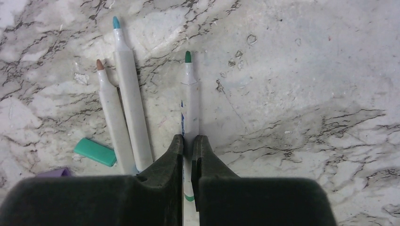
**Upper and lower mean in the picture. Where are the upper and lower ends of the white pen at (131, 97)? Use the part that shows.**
(115, 16) and (145, 170)

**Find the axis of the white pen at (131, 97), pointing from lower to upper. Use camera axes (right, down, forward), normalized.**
(-0.09, -0.95, -0.30)

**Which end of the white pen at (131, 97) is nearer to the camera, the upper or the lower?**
the upper end

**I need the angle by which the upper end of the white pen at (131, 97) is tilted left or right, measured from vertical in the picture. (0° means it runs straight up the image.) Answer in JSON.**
{"direction": "left", "degrees": 11}

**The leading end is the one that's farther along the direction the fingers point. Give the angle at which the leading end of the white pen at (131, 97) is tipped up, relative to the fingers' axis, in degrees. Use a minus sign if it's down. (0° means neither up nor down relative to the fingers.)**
57

